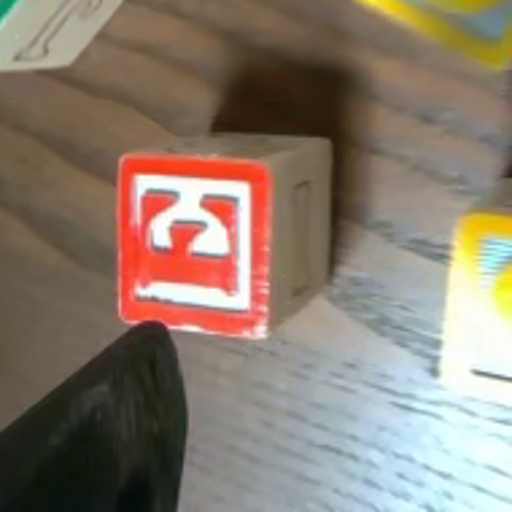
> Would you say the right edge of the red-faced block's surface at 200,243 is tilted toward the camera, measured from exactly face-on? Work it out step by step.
Normal (right, down, forward): [-0.46, 0.22, -0.86]
Result: yes
